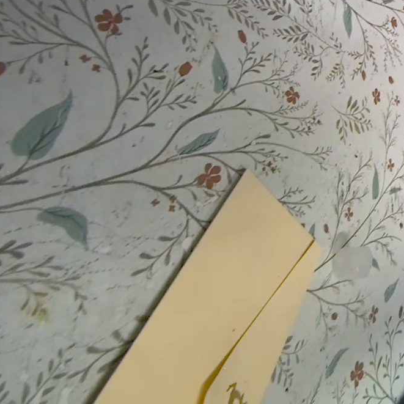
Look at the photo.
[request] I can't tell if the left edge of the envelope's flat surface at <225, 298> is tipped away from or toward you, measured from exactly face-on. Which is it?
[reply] Toward.
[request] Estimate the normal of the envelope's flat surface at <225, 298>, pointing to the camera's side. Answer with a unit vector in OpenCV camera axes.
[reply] [0.67, -0.03, -0.74]
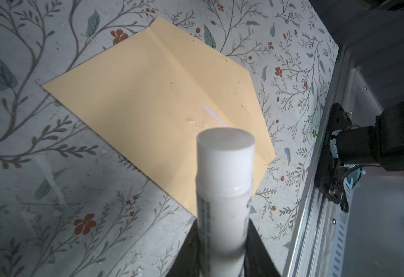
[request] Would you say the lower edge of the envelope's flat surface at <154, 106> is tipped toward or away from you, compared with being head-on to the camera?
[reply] Toward.
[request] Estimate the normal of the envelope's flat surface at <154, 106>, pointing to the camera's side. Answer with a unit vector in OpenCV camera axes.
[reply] [0.36, -0.17, -0.92]
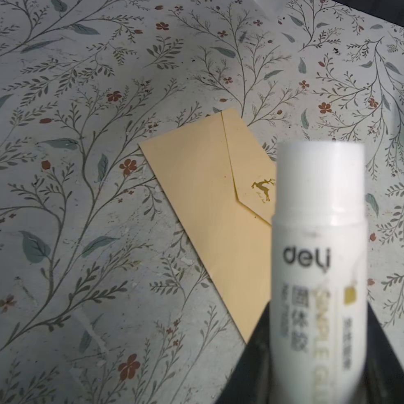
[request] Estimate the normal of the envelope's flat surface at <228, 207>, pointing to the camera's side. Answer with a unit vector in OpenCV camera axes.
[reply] [-0.09, -0.40, -0.91]
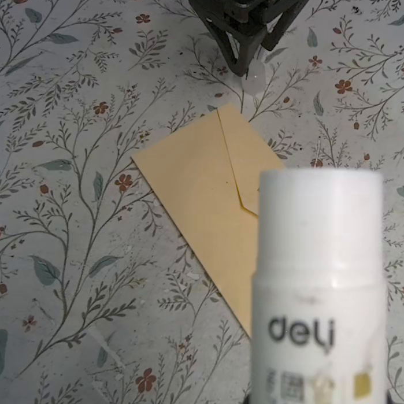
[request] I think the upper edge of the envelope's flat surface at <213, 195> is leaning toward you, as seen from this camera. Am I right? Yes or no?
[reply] No.
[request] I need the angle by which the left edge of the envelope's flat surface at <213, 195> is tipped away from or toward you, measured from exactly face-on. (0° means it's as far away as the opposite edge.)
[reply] 12 degrees away.
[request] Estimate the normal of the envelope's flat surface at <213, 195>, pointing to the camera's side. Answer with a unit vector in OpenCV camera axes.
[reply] [-0.20, -0.49, -0.85]
